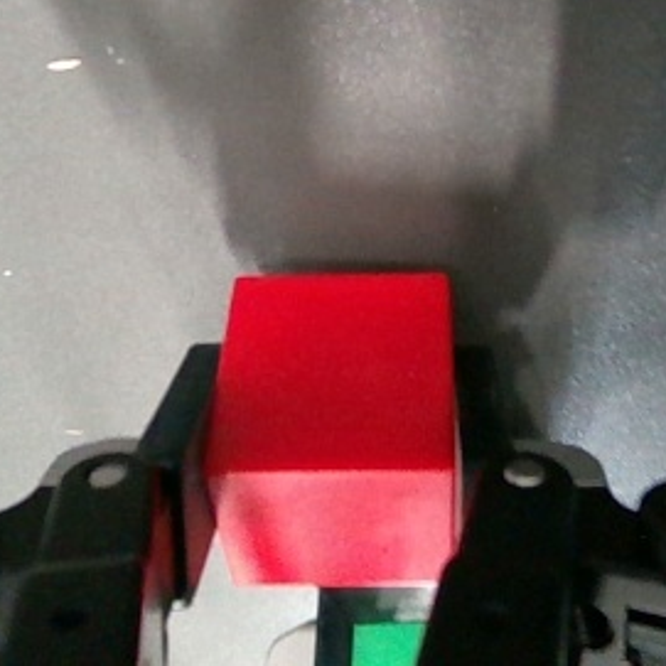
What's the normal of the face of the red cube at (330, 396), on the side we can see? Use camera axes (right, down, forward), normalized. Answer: (-0.05, -0.58, -0.82)
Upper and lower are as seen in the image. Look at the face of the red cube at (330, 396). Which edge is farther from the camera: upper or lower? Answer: Upper.
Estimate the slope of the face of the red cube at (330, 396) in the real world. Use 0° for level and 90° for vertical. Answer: 88 degrees.
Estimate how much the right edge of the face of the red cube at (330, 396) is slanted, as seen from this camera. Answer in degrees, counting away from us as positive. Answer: -3
